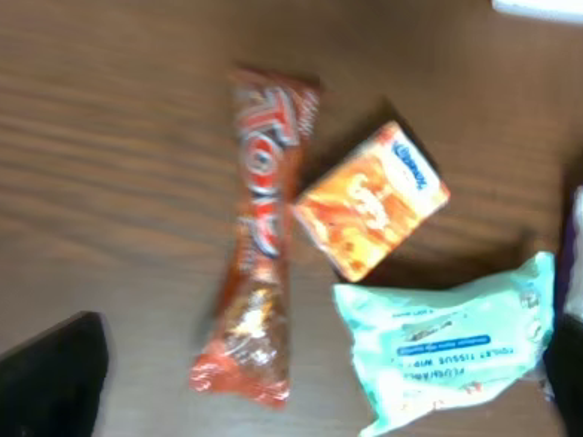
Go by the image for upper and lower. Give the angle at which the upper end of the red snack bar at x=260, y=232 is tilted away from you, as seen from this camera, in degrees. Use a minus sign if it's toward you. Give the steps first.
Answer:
Ends: upper x=279, y=73; lower x=240, y=404
Axis, lower to upper (right, down, forward): (0.11, -0.99, -0.02)
Result: -4
